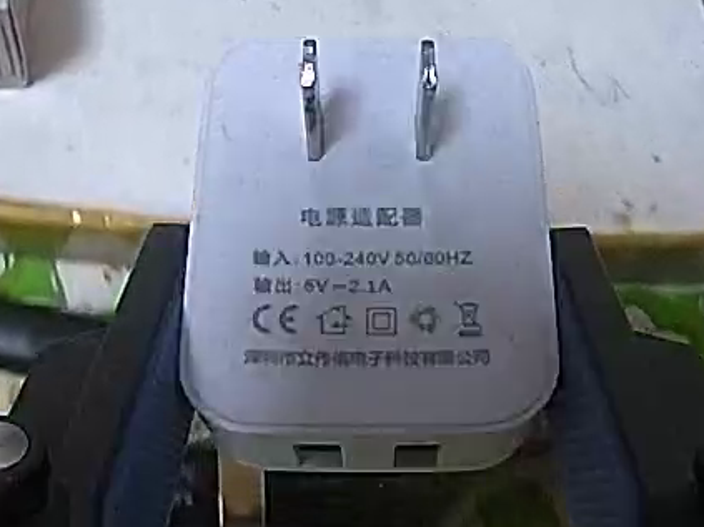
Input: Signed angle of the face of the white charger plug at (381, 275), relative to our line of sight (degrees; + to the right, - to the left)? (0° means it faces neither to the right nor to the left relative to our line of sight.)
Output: 3
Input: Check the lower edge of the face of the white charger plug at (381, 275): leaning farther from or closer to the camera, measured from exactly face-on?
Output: Closer.
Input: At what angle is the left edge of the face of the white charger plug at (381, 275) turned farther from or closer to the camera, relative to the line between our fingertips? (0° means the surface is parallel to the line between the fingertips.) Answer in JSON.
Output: {"direction": "closer", "degrees": 1}
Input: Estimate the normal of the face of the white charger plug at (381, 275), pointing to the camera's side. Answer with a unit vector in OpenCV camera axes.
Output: (0.03, -0.35, -0.94)
